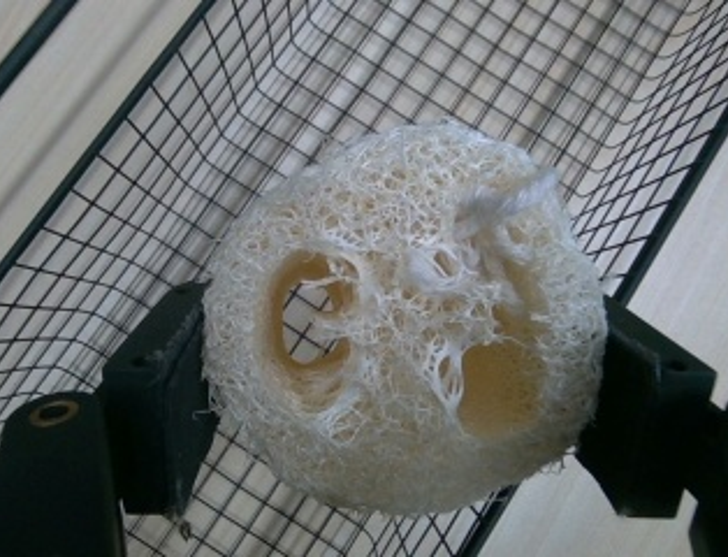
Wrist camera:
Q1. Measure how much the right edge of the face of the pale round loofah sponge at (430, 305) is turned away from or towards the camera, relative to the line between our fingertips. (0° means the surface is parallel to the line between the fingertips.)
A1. 0°.

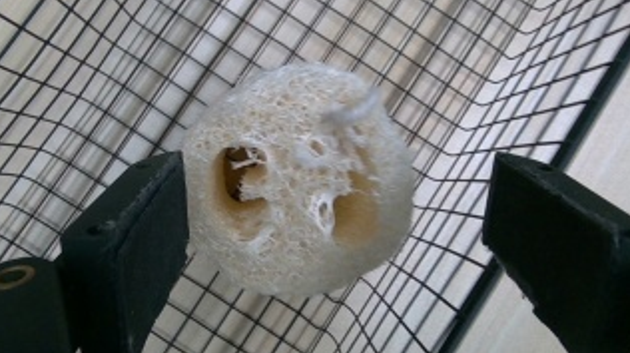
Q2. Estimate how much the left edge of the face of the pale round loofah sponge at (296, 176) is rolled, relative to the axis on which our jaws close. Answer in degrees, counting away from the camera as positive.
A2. 2

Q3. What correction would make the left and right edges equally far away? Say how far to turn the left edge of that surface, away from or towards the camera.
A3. Turn it 3° towards the camera.

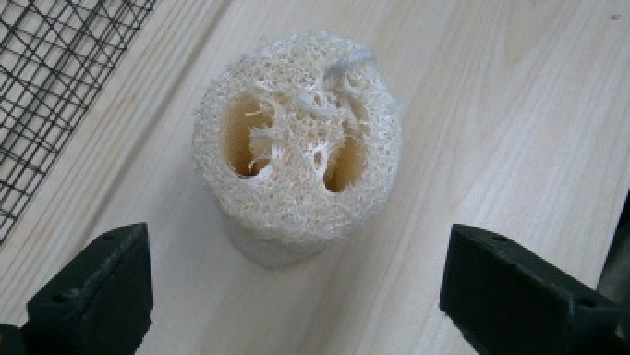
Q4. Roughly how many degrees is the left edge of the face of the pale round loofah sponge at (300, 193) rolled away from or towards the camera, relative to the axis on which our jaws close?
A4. 8° away.

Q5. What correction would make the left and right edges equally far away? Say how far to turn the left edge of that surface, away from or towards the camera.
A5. Turn it 3° towards the camera.

